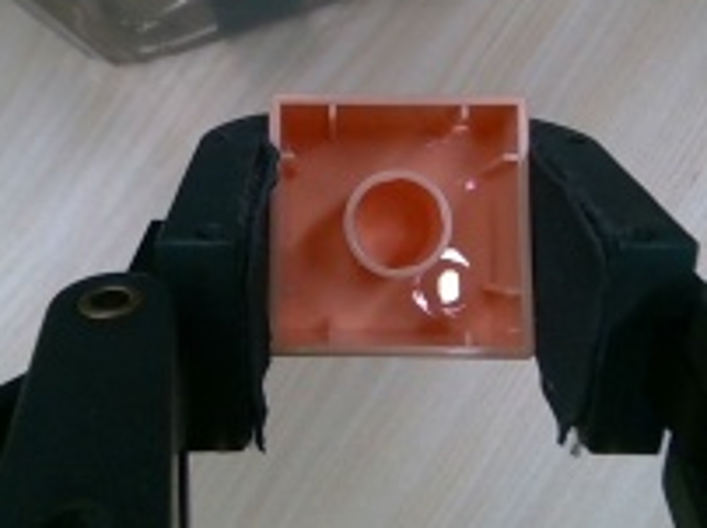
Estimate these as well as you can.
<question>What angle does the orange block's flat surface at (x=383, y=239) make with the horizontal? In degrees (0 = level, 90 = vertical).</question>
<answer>4 degrees</answer>
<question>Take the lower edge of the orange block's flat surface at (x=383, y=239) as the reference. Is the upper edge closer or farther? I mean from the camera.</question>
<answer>Farther</answer>
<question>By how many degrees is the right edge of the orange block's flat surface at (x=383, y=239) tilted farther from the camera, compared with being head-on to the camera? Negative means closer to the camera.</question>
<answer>4</answer>
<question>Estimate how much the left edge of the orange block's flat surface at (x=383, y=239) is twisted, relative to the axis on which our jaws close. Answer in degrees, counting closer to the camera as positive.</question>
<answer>0</answer>
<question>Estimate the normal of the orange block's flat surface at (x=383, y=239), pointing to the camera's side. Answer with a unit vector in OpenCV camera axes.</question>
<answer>[0.03, -0.13, -0.99]</answer>
